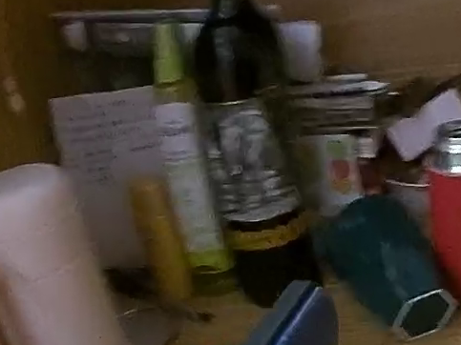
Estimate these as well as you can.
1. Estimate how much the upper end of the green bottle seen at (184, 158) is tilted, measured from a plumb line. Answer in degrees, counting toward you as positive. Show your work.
Ends: upper (165, 21); lower (218, 293)
Axis, lower to upper (right, down, forward): (-0.18, -0.95, -0.27)
Up: (-0.21, -0.93, -0.31)
Result: -2
